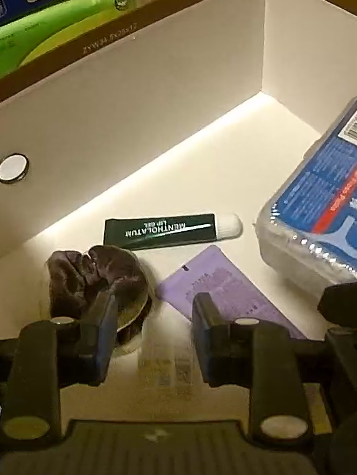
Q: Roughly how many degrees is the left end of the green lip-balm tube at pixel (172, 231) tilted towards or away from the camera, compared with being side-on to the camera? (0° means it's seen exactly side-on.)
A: 4 degrees away from the camera
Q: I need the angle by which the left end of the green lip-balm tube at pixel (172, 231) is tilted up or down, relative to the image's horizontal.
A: 5 degrees down
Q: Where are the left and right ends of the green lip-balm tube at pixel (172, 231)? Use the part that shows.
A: (102, 237) and (242, 225)
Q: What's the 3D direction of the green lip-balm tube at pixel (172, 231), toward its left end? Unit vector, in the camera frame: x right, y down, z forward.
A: [-1.00, 0.08, 0.05]
